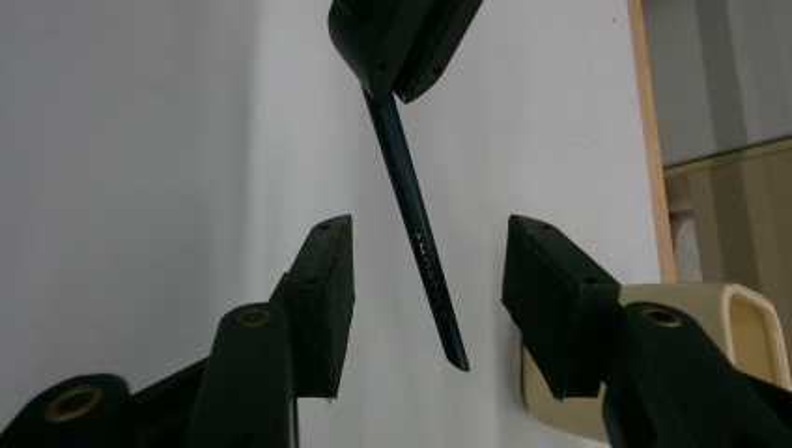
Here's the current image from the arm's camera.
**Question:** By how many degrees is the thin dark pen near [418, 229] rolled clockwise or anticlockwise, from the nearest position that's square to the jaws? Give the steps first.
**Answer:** Ends: upper [376, 88]; lower [461, 372]
Axis, lower to upper (right, down, forward): x=-0.28, y=-0.96, z=0.03
Fingers: x=-0.01, y=-0.31, z=0.95
Result: 18° anticlockwise

